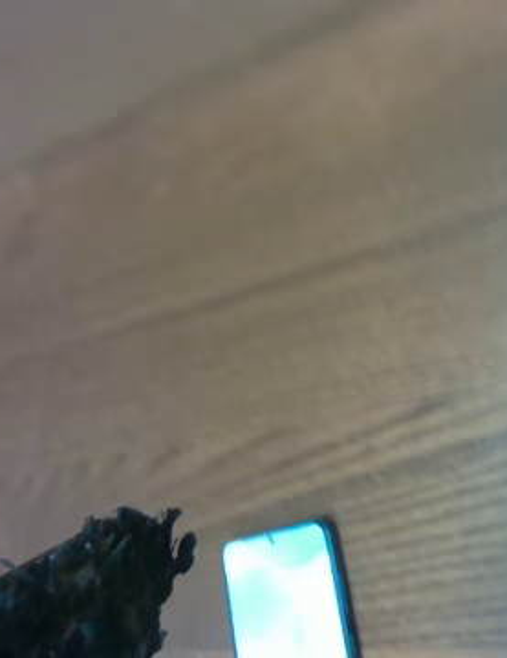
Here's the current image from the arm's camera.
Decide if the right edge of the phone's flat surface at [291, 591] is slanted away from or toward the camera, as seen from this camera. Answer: toward
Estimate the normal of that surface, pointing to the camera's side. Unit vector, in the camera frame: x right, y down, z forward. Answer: [-0.68, -0.14, -0.72]
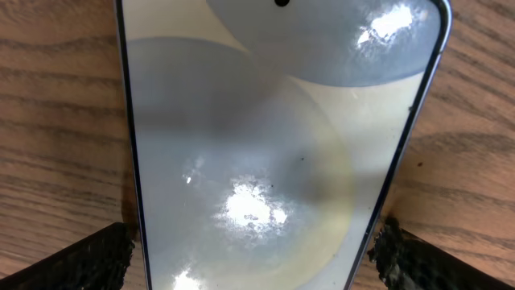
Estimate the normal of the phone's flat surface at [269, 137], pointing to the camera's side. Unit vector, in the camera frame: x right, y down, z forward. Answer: [-0.05, 0.40, -0.91]
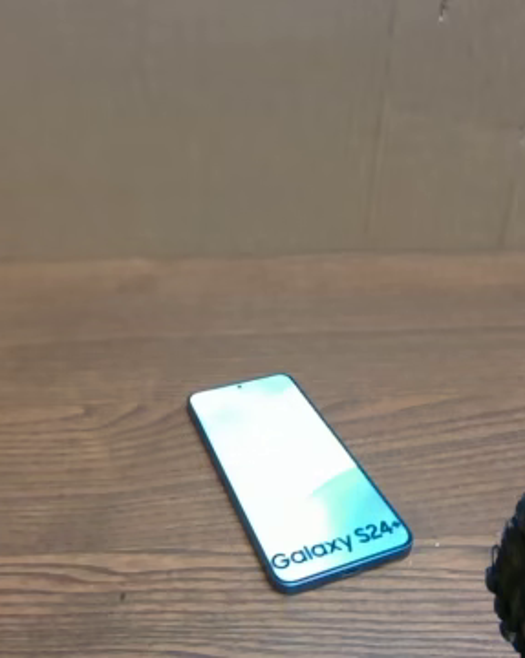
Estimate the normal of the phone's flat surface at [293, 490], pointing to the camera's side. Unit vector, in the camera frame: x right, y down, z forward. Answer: [0.00, -0.86, -0.52]
